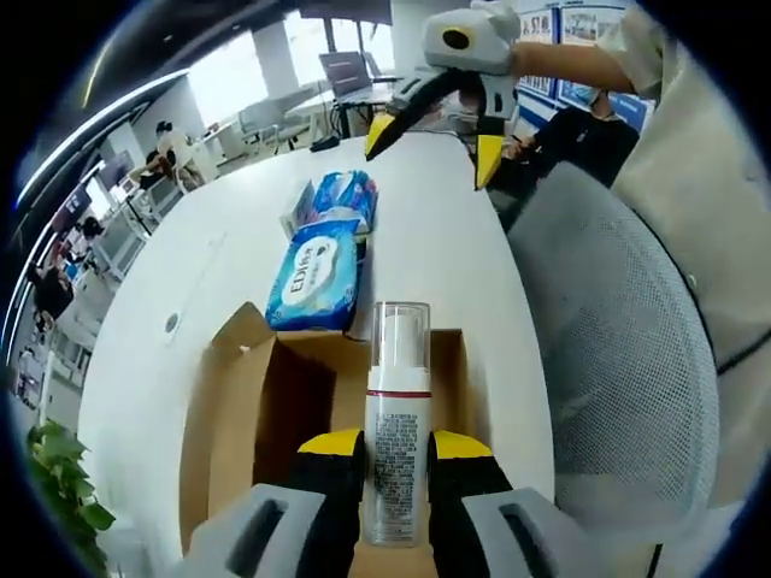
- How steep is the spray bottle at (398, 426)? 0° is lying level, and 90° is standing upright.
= 12°
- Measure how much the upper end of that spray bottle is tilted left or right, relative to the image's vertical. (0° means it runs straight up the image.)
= 2° right
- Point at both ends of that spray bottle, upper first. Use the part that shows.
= (403, 303) and (393, 545)
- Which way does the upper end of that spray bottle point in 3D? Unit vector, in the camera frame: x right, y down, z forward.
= x=0.06, y=-0.90, z=0.43
